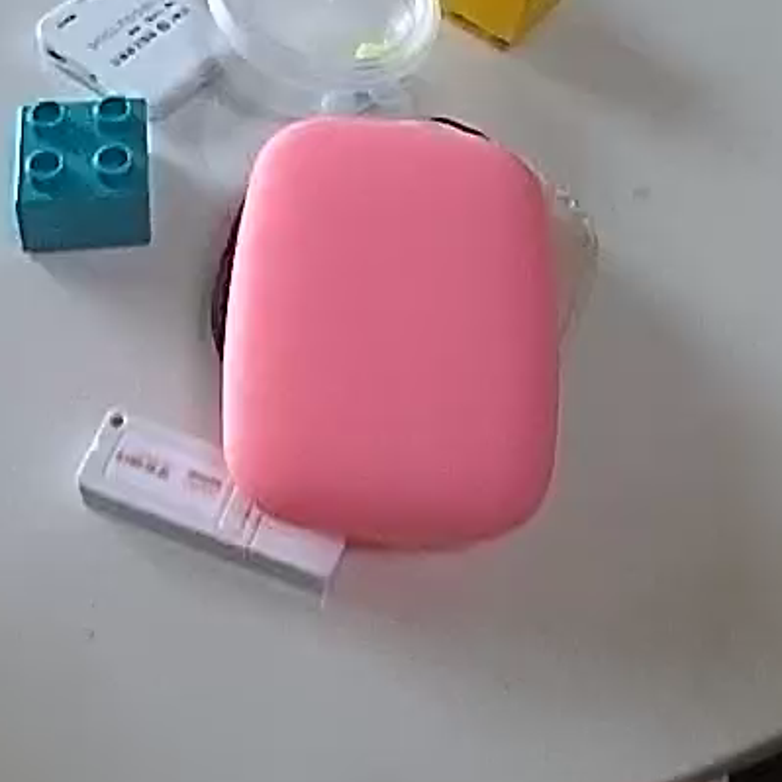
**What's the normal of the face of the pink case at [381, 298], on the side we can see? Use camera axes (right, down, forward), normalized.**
(0.15, -0.47, -0.87)

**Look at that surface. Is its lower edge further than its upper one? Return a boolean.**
false

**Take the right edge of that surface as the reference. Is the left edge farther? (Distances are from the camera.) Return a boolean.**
false

